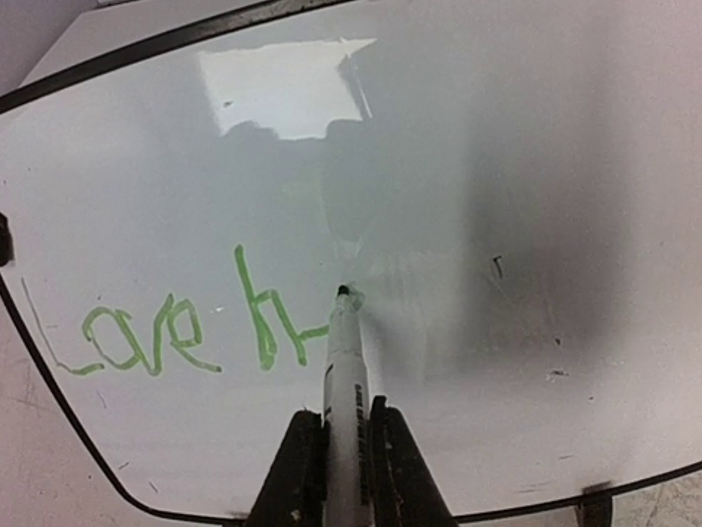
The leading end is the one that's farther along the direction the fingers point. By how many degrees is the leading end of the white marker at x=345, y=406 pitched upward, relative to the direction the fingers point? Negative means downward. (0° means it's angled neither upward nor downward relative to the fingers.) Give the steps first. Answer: Ends: upper x=342, y=285; lower x=349, y=526
Axis, lower to upper (right, down, forward): x=-0.03, y=-0.31, z=0.95
Fingers: x=-0.01, y=-0.58, z=0.81
Result: -17
